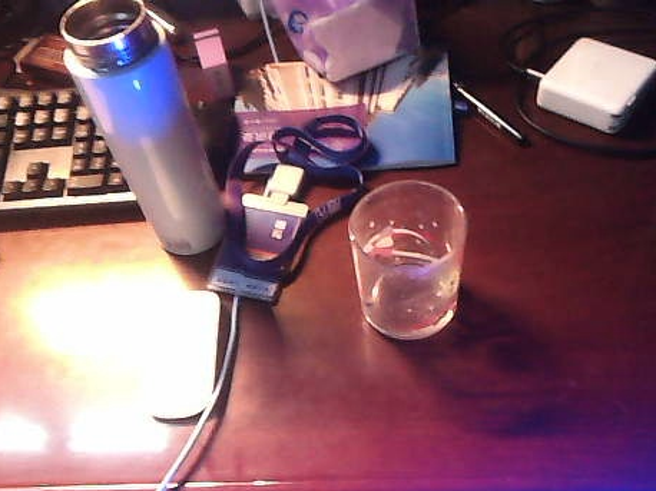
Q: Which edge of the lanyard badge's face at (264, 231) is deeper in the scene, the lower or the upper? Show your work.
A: Normal (right, down, forward): x=-0.11, y=-0.62, z=-0.77
Result: upper
